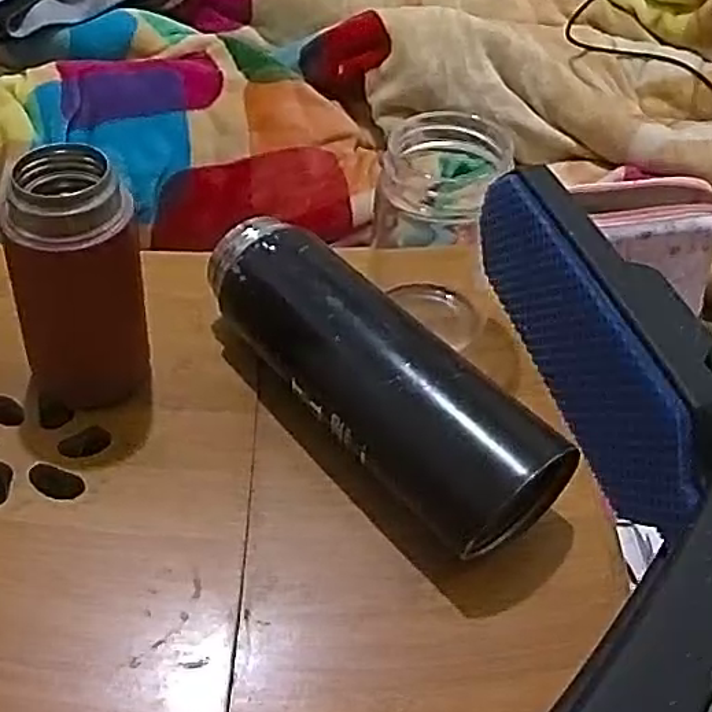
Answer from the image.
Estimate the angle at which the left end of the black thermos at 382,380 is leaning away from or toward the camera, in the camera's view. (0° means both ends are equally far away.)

31° away from the camera

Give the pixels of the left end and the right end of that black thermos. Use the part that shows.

233,229 and 531,523

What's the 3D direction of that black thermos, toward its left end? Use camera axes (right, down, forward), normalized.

[-0.60, -0.61, 0.52]

